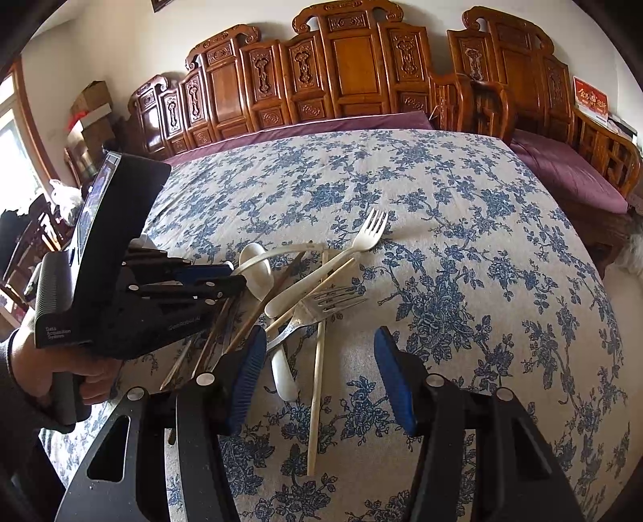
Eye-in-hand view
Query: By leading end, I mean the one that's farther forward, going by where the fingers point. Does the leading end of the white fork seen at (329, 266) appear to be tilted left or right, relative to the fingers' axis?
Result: right
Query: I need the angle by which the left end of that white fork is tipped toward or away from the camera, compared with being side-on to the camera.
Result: toward by 30 degrees
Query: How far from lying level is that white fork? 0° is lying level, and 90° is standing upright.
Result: 4 degrees
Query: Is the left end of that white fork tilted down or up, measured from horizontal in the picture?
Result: down
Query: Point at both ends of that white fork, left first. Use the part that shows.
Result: (266, 314) and (391, 217)
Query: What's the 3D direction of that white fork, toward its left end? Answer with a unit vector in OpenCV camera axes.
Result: [-0.72, 0.54, -0.43]
